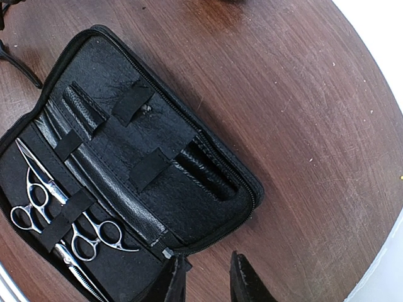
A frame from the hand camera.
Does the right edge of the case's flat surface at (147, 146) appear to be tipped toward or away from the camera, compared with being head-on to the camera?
Toward

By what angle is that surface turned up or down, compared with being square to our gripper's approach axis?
11 degrees up

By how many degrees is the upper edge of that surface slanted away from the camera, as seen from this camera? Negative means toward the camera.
-13

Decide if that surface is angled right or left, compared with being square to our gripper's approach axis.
Left

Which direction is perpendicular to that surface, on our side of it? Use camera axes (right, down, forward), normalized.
[-0.16, 0.22, -0.96]

